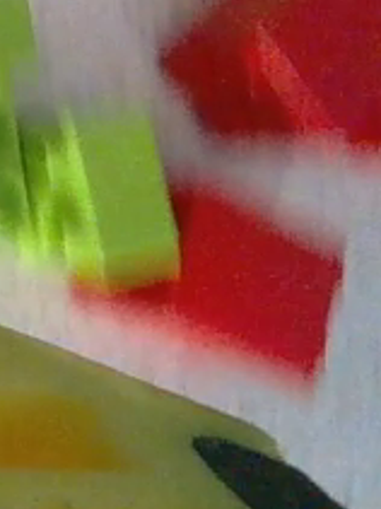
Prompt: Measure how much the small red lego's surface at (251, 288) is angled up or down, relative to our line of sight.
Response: Down by 6 degrees.

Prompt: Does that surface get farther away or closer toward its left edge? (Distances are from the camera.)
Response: Closer.

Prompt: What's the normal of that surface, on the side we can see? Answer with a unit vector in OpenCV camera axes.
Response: (0.65, 0.06, -0.76)

